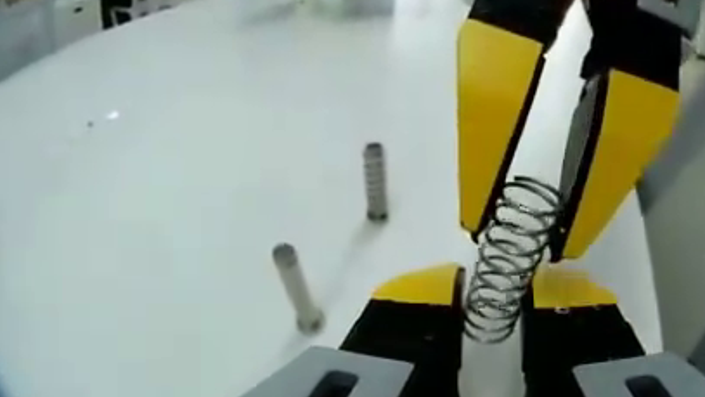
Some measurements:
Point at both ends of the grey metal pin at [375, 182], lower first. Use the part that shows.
[378, 221] and [373, 142]
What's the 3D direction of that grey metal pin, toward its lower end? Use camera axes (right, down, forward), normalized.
[0.08, 0.74, 0.67]
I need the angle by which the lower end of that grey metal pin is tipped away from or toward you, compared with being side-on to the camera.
41° away from me
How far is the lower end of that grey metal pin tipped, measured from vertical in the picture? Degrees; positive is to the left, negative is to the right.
-3
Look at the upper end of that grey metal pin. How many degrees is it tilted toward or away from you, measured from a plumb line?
3° toward me
